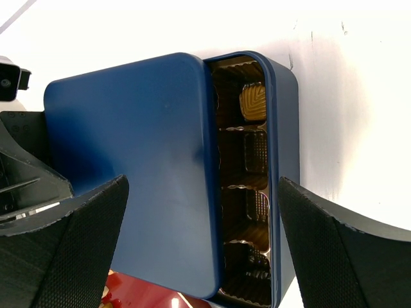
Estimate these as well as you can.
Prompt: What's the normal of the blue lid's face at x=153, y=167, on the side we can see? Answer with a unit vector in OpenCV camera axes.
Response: (-0.45, 0.15, -0.88)

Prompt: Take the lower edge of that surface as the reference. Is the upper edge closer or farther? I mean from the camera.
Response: Closer

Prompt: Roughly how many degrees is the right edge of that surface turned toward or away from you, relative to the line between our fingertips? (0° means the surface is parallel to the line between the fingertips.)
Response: 27 degrees toward

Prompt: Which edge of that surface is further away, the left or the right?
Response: Left

